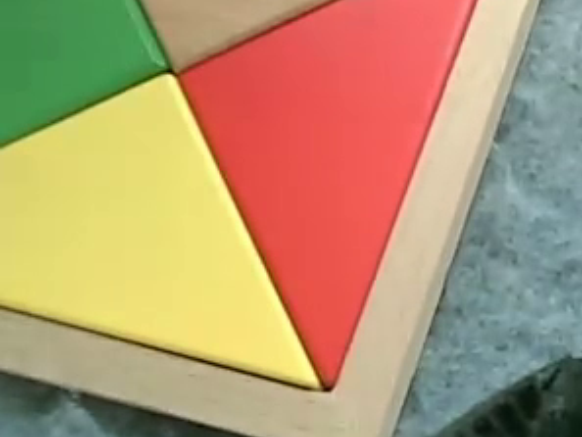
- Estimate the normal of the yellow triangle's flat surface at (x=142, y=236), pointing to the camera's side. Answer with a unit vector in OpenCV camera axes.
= [-0.32, -0.34, -0.89]
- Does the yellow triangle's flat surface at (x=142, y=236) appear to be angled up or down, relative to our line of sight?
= up
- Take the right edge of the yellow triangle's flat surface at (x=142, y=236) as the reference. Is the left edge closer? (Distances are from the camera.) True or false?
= false
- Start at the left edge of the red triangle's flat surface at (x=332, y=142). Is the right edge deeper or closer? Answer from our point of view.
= closer
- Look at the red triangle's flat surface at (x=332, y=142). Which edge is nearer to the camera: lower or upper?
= lower
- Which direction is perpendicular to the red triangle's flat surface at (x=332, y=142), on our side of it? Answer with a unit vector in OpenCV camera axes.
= [-0.30, -0.35, -0.89]
